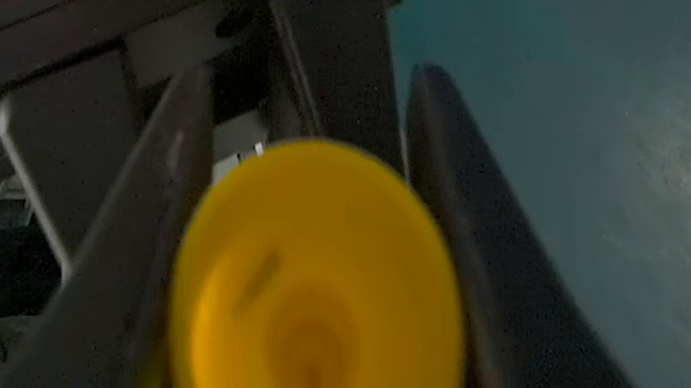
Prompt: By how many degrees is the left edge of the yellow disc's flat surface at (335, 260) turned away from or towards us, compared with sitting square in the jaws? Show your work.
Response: Normal (right, down, forward): (0.02, 0.16, -0.99)
Line between the fingertips: (1.00, -0.01, 0.07)
Result: 3 deg away

